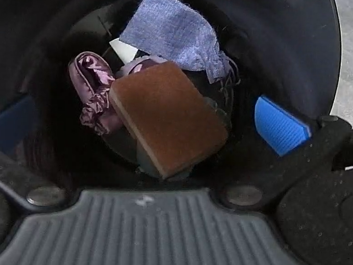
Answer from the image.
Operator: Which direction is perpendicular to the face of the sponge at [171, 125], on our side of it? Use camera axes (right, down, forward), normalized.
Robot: [0.10, -0.35, -0.93]
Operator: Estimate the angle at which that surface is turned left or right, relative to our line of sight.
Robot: Right by 5°
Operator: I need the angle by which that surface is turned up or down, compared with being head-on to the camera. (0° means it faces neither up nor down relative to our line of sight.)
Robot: Up by 22°
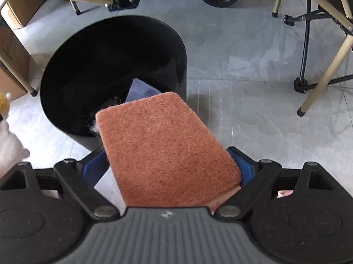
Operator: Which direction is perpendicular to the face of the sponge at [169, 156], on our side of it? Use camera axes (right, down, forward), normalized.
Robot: [0.02, -0.65, -0.76]
